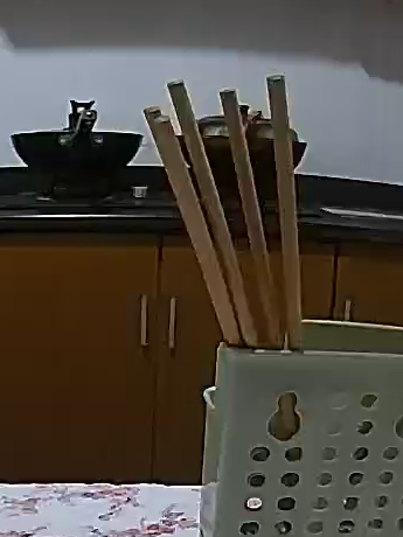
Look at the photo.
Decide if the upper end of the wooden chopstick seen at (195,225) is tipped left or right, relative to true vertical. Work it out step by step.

Ends: upper (153,106); lower (235,346)
Axis, lower to upper (right, down, forward): [-0.28, -0.85, -0.45]
Up: [0.05, -0.99, -0.12]
Result: Left.

